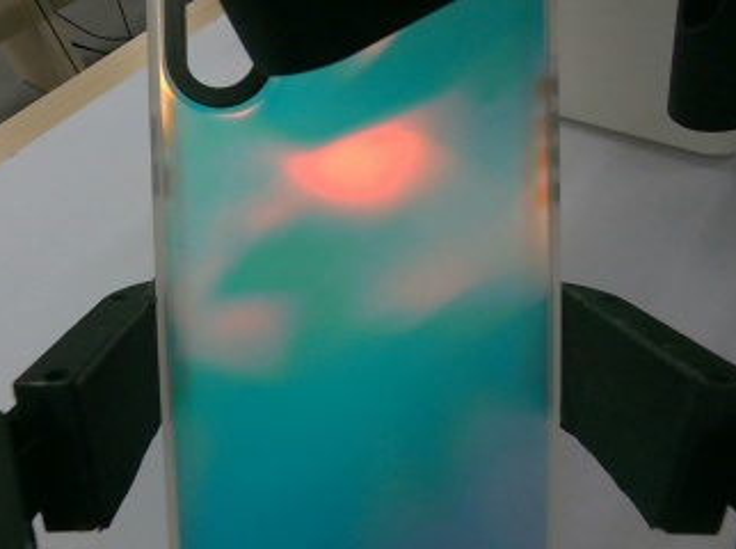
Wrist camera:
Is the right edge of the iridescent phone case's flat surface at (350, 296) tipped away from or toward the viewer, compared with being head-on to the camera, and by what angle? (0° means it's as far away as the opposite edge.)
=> 5 deg away from the viewer
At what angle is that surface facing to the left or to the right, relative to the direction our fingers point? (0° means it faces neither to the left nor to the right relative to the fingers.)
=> 1 deg to the right
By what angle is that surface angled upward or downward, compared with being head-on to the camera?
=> 5 deg downward
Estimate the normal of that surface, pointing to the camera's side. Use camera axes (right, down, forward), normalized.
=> [0.13, 0.04, -0.99]
